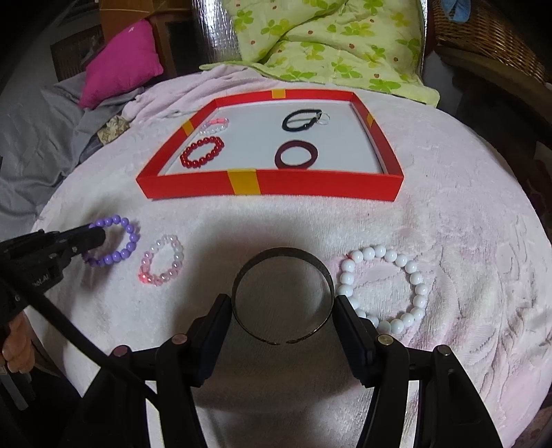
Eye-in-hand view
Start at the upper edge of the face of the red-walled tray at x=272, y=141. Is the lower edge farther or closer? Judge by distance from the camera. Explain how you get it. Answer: Normal (right, down, forward): x=-0.09, y=-0.63, z=-0.77
Result: Closer
